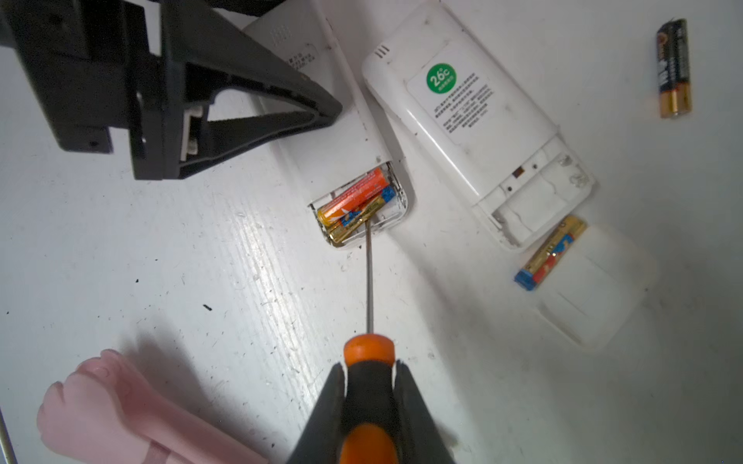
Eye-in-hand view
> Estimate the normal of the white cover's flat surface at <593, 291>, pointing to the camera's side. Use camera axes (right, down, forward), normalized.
x=-0.20, y=-0.03, z=-0.98
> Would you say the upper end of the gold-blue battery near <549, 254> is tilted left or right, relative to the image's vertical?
right
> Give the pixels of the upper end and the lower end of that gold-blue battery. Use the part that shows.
<578, 218> and <522, 287>
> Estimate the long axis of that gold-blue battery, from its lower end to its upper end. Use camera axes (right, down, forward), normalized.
x=0.63, y=-0.78, z=-0.08
